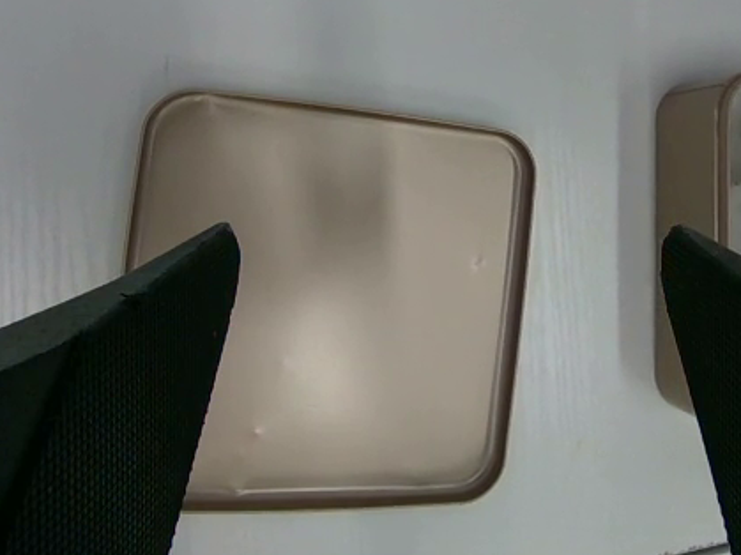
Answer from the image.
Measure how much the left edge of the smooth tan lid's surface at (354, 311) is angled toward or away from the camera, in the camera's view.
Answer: 9 deg toward
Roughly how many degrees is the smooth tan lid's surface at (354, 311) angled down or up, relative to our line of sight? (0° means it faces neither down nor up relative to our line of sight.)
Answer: 11 deg down
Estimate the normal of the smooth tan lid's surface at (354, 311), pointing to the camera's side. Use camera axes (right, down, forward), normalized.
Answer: [0.18, 0.14, -0.97]
